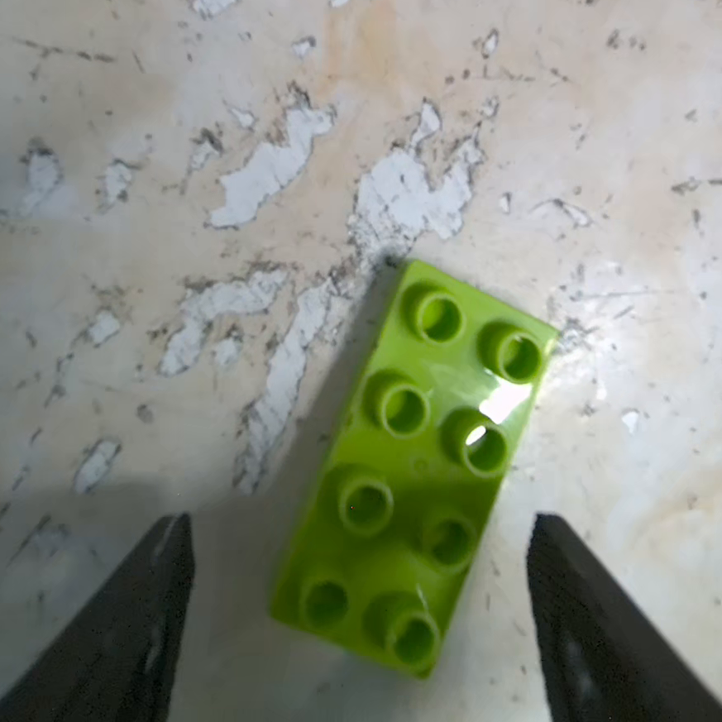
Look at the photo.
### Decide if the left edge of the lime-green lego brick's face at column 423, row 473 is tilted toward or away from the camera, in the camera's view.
Toward.

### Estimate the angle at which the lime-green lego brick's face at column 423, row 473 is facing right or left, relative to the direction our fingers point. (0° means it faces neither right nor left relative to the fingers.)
Right by 6 degrees.

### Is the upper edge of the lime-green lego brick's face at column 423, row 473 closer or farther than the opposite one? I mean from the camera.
Closer.

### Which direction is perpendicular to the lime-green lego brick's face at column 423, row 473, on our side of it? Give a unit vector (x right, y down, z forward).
x=0.07, y=0.10, z=-0.99

